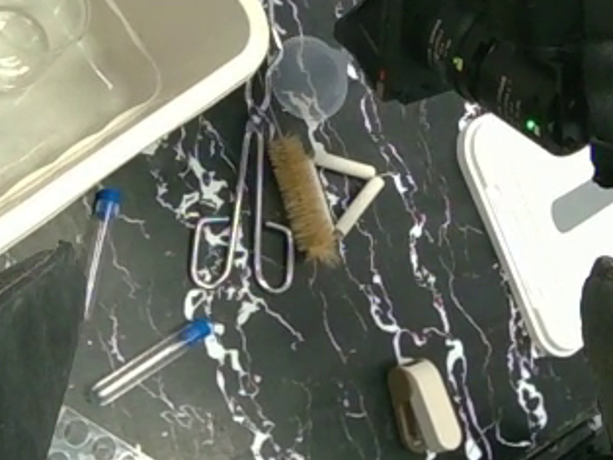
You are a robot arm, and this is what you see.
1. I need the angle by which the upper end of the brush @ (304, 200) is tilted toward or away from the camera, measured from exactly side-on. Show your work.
Ends: upper (283, 135); lower (326, 266)
Axis, lower to upper (right, down, forward): [-0.31, -0.95, 0.02]
Result: away by 3 deg
